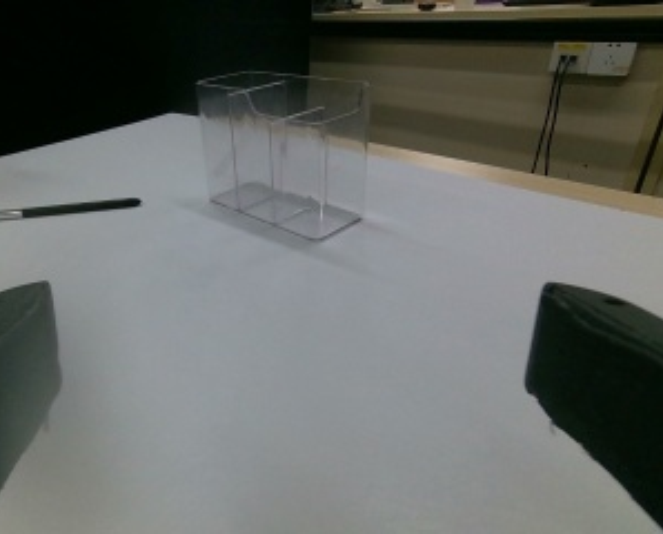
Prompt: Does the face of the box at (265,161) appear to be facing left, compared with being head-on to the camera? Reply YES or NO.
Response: YES

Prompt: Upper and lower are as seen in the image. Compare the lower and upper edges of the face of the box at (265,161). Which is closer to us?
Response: the upper edge

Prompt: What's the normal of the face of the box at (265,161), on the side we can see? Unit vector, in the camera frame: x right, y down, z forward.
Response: (-0.64, 0.40, -0.66)

